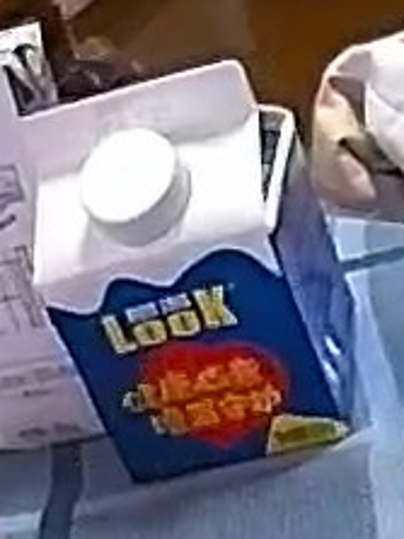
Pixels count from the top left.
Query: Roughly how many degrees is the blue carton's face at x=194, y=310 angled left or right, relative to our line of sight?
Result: 8° left
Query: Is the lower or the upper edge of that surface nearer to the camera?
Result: the upper edge
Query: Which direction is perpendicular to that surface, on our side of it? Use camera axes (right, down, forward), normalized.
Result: (-0.11, 0.54, -0.84)
